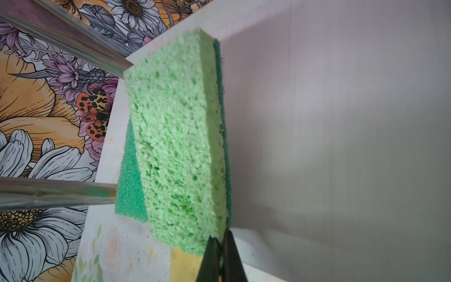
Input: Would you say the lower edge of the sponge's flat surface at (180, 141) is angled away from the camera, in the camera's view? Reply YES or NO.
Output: YES
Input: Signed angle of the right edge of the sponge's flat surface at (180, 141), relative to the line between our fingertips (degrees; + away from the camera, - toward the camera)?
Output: -31
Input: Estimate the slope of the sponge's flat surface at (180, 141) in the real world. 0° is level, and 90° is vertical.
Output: 22 deg.
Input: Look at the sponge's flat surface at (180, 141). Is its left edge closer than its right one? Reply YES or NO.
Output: NO
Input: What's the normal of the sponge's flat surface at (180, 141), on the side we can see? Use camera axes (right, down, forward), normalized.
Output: x=-0.48, y=0.14, z=-0.87
